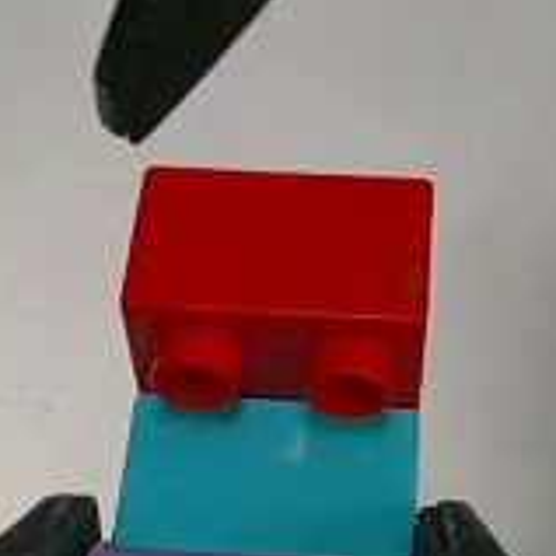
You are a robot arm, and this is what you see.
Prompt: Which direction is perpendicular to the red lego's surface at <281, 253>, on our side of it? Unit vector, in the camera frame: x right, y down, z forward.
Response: [-0.03, -0.57, -0.82]

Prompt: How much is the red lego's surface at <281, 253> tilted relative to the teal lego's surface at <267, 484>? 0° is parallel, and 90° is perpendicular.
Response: 5°

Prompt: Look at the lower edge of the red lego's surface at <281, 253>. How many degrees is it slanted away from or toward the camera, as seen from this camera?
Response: Toward the camera by 36°

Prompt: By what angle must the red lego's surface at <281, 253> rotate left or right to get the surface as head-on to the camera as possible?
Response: Turn it right by 2°

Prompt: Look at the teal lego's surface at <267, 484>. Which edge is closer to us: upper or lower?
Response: The lower edge

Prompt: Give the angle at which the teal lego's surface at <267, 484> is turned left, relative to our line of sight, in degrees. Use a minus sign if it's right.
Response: 3

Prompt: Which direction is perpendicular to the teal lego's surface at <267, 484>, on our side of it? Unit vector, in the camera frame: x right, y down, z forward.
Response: [-0.03, -0.49, -0.87]

